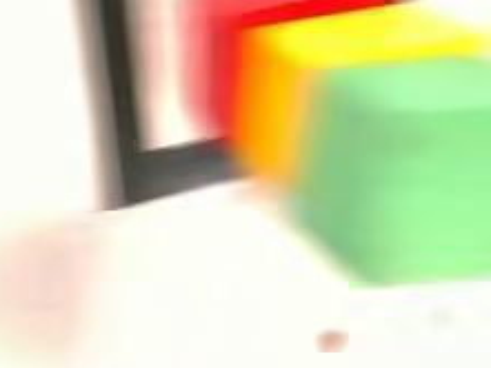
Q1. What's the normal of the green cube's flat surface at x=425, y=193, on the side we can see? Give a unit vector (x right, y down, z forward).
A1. x=0.18, y=0.25, z=-0.95

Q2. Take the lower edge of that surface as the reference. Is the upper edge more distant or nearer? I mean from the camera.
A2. nearer

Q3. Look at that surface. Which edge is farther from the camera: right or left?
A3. right

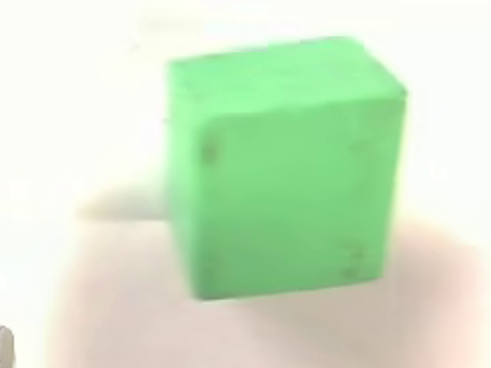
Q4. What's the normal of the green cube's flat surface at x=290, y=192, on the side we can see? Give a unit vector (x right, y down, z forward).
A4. x=0.21, y=0.41, z=-0.89

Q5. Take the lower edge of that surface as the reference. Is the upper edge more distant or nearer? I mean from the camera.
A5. nearer

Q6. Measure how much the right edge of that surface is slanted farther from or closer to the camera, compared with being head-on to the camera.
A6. 16° farther

